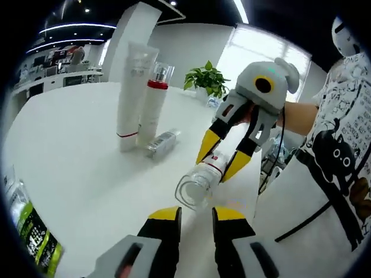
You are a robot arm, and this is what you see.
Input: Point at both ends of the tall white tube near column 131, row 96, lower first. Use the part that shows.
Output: column 126, row 151 and column 145, row 44
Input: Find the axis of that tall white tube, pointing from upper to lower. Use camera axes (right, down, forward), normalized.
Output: x=-0.27, y=0.86, z=0.43
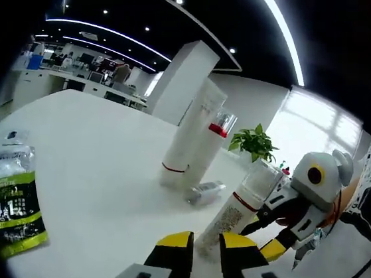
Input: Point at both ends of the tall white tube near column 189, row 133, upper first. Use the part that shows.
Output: column 217, row 83 and column 165, row 186
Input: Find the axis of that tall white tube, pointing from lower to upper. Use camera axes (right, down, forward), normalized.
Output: x=0.43, y=-0.89, z=-0.13
